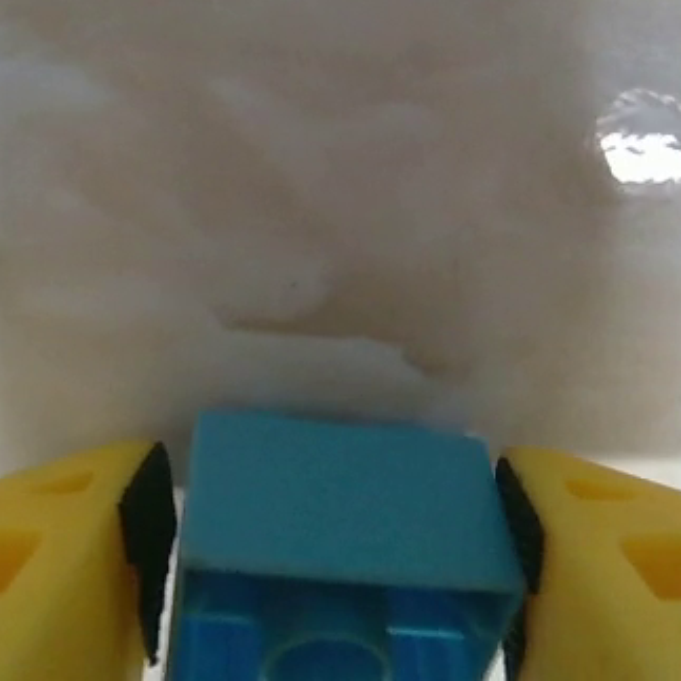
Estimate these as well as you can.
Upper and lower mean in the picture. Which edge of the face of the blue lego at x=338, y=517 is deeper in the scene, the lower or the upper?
Upper.

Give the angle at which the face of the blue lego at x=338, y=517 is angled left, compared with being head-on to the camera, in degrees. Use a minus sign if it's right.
-10

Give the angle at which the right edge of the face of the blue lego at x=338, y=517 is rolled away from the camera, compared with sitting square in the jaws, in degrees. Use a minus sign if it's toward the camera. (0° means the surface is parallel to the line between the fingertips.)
7

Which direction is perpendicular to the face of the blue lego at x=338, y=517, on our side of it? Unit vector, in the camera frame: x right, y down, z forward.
(0.14, -0.75, -0.65)

